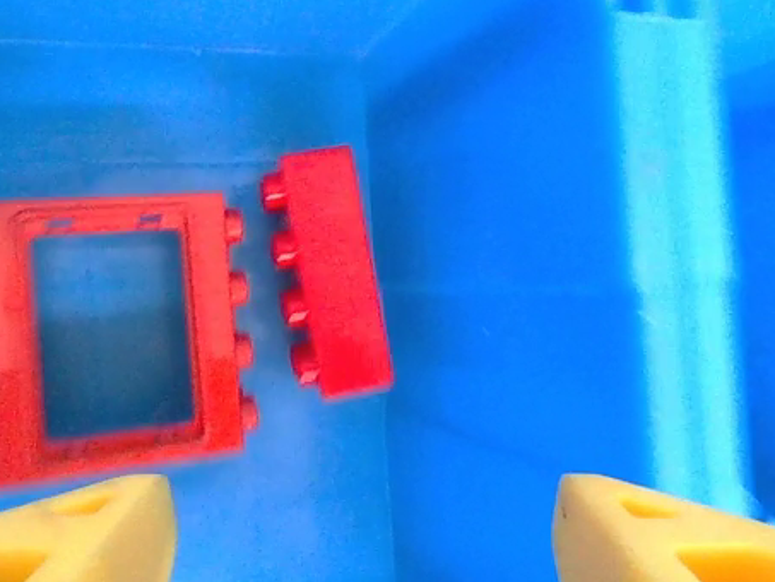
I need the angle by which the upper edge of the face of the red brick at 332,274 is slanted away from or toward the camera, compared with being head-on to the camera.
away from the camera by 2°

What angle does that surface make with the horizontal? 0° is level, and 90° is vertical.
8°

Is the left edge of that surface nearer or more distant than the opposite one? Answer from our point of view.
nearer

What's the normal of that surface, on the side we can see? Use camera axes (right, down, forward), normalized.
(0.26, -0.01, -0.97)

